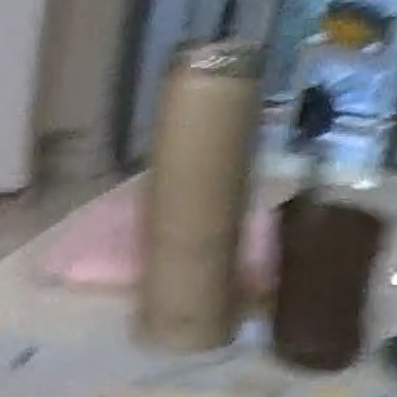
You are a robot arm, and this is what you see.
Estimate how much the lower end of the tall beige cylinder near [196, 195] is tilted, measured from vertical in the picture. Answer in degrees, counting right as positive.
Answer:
-6
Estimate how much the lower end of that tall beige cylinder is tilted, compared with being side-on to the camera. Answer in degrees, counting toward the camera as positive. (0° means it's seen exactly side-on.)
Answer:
-17
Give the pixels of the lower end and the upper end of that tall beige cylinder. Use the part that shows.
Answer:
[187, 351] and [218, 41]
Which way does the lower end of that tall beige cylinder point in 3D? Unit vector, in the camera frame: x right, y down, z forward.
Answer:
x=-0.06, y=0.95, z=0.29
